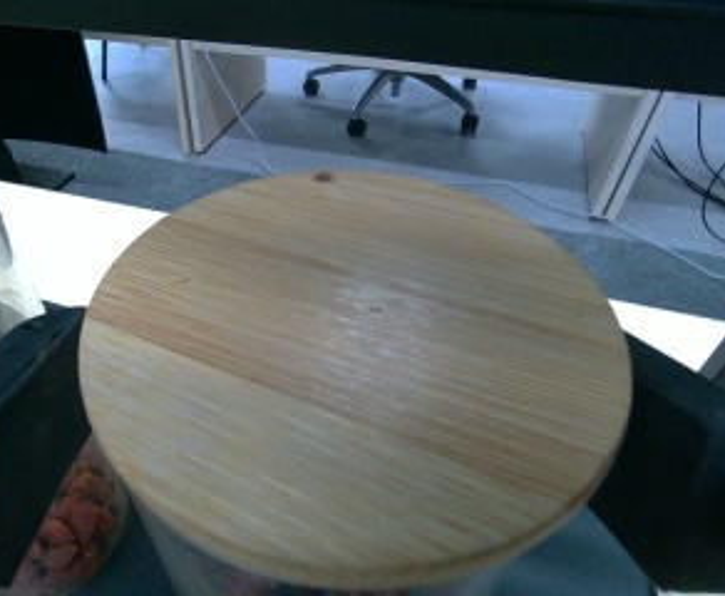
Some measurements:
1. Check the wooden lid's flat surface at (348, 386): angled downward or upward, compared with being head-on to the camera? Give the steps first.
Normal (right, down, forward): (0.09, -0.71, -0.70)
Result: Upward.
